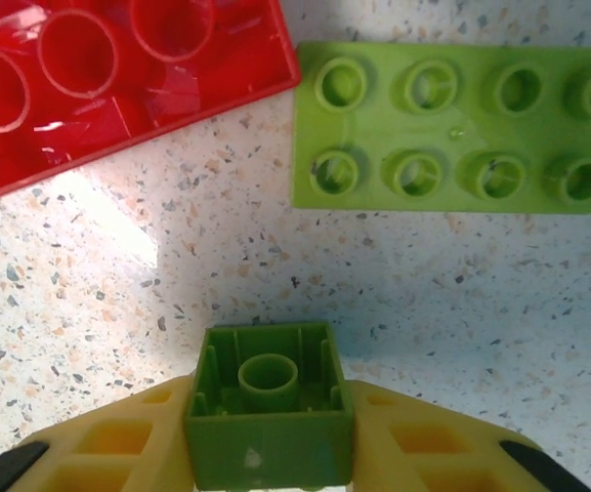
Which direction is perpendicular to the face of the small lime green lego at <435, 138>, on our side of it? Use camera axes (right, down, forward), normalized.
x=0.07, y=0.31, z=-0.95
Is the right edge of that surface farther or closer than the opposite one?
farther
